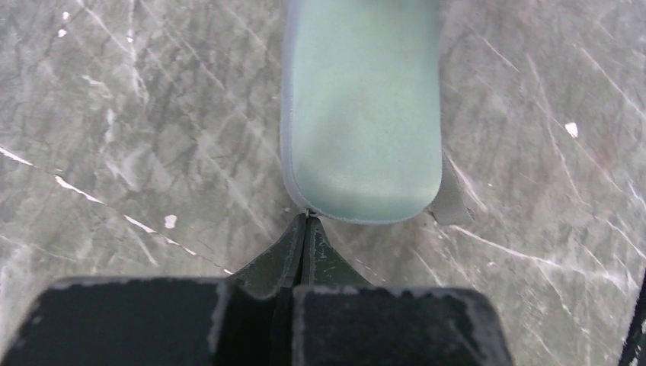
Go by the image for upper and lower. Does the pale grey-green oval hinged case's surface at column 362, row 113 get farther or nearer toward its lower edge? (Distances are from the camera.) nearer
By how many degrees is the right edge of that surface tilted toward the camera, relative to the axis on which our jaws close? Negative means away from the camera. -5
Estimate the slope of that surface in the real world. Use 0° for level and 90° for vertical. 4 deg
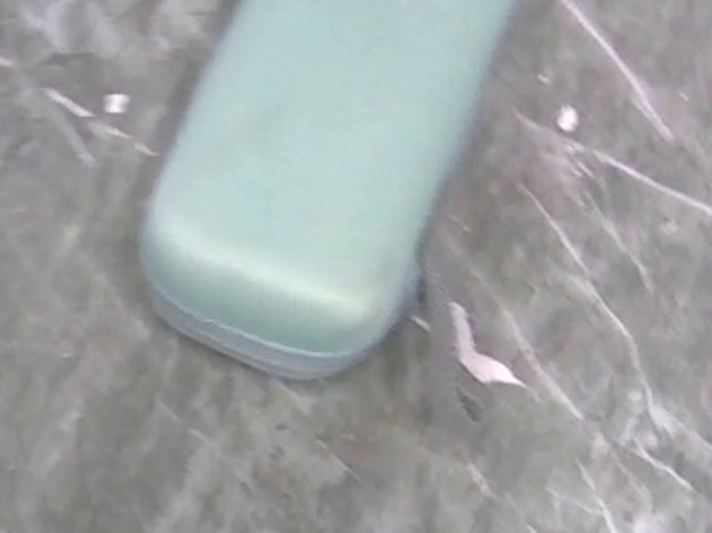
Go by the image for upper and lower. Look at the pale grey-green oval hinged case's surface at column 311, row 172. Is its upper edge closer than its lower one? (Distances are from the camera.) nope
